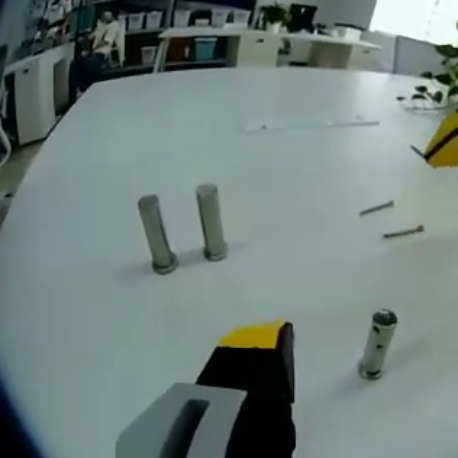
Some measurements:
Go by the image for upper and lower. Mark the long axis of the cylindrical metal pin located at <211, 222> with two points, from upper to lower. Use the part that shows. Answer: <206, 184> and <218, 260>
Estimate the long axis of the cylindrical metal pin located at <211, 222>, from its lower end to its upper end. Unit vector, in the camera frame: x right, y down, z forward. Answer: [-0.10, -0.79, -0.60]
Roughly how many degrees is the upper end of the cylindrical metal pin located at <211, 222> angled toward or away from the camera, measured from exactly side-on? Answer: 36° toward the camera
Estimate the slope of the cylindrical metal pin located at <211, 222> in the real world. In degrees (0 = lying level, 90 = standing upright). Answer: 89°
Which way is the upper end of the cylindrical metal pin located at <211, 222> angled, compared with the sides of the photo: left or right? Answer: Left
